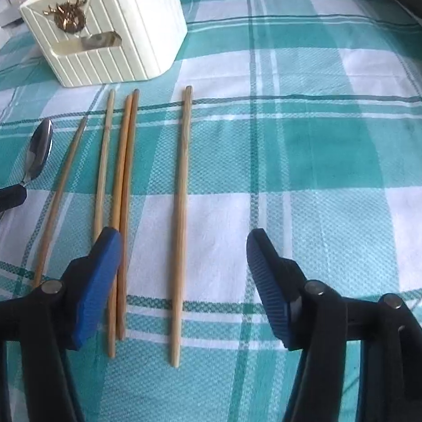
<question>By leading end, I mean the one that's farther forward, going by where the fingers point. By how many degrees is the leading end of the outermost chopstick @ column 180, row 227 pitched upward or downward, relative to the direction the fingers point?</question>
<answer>up by 39 degrees</answer>
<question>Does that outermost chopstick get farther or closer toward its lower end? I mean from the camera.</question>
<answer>closer</answer>
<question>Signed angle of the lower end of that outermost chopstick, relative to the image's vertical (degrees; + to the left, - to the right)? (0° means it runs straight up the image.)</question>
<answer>3</answer>
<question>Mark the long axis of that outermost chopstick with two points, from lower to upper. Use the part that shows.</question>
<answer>column 173, row 367 and column 186, row 86</answer>
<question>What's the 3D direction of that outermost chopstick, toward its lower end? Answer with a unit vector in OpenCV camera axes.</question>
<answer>[0.01, 0.90, -0.44]</answer>
